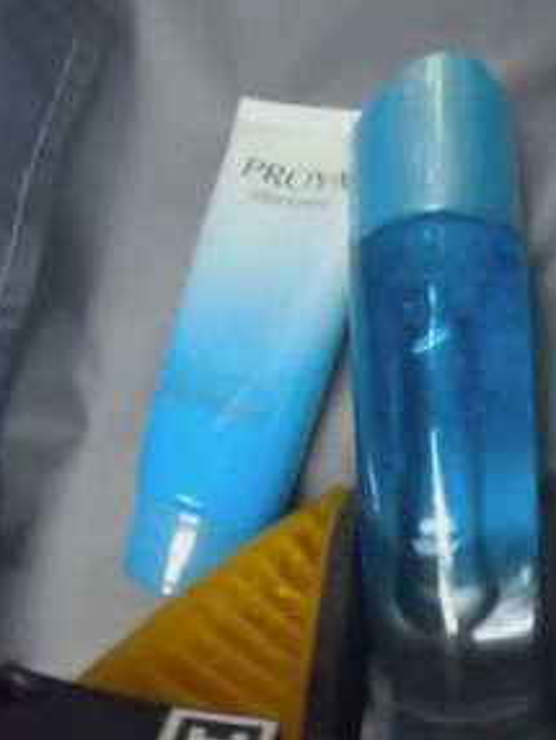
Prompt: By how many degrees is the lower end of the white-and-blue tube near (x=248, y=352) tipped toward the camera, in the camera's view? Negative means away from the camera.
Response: 5

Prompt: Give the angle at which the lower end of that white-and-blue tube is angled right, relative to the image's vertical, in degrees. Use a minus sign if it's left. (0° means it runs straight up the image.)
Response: -14

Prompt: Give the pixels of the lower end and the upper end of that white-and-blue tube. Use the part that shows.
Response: (x=191, y=602) and (x=319, y=101)

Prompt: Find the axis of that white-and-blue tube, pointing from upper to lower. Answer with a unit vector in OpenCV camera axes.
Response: [-0.22, 0.97, -0.07]

